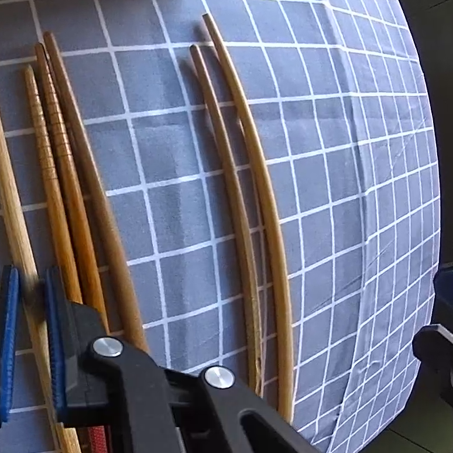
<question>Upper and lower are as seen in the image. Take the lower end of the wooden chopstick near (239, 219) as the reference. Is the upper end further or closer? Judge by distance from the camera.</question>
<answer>Closer.</answer>
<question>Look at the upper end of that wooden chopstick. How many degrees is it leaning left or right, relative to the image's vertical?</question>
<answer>10 degrees left.</answer>
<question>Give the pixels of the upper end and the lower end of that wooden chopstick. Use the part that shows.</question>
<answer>(191, 45) and (254, 397)</answer>
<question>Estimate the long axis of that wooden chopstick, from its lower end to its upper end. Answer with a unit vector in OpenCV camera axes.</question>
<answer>(-0.20, -0.96, -0.22)</answer>
